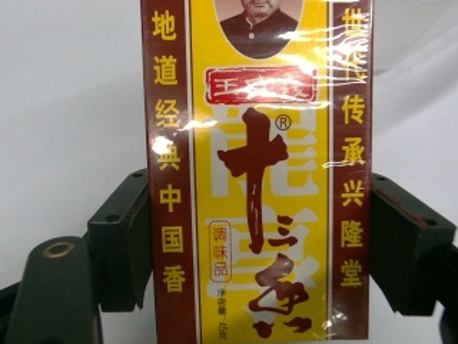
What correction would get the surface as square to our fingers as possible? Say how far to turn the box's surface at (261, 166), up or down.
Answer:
turn it 12 deg down
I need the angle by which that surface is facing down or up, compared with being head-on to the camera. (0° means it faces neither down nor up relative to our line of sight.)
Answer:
4 deg down
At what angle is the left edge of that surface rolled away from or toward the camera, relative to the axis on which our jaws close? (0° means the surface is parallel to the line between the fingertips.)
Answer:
3 deg away from the camera
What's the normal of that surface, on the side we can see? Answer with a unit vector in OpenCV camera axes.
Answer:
x=-0.04, y=0.09, z=-1.00
